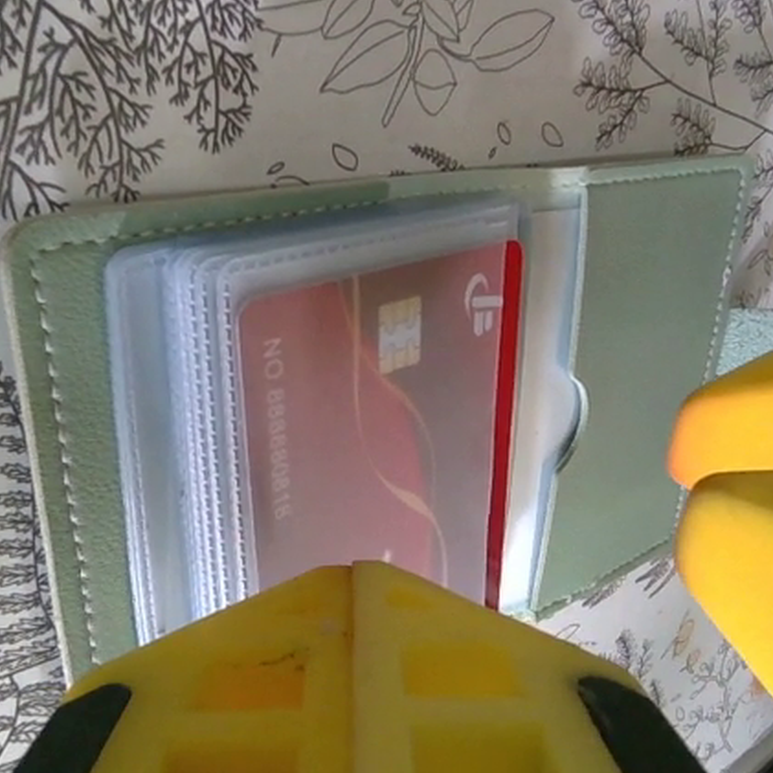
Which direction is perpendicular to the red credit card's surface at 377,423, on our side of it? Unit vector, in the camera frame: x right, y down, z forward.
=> [0.67, 0.28, -0.69]
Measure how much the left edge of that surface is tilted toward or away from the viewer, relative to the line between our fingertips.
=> 39° toward the viewer
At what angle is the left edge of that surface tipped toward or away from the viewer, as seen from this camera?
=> 44° toward the viewer
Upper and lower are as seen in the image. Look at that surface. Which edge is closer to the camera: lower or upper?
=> the upper edge
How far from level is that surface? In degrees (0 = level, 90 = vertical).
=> 4°
